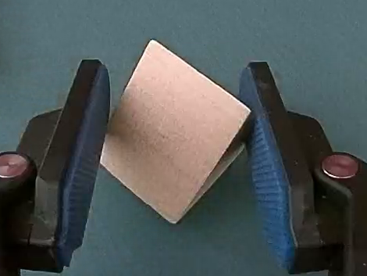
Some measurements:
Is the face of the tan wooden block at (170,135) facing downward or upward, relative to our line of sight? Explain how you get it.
Normal (right, down, forward): (-0.52, 0.14, -0.84)
Result: downward

